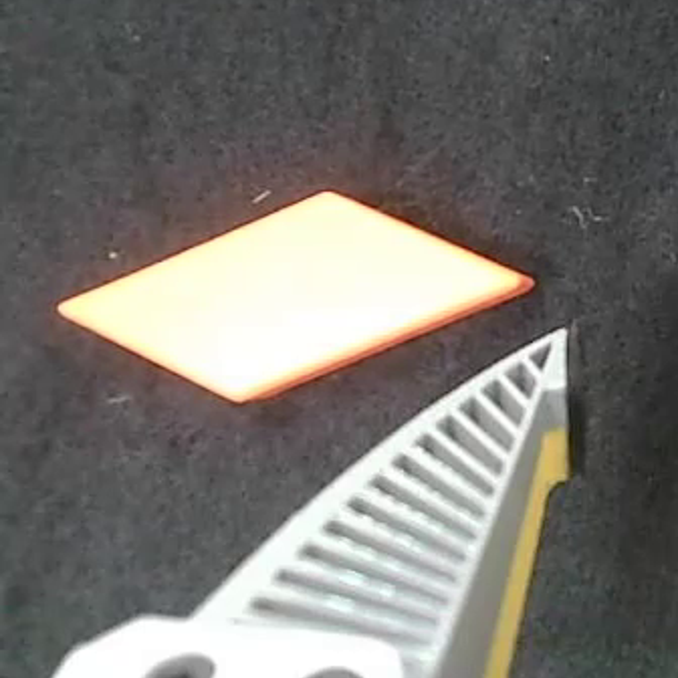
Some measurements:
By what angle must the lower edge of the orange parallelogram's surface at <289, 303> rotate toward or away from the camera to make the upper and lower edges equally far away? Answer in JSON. {"turn": "away", "degrees": 9}
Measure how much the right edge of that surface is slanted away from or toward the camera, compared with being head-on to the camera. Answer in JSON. {"direction": "toward", "degrees": 30}
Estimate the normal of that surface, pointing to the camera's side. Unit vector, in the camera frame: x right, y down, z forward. (-0.45, -0.09, -0.89)
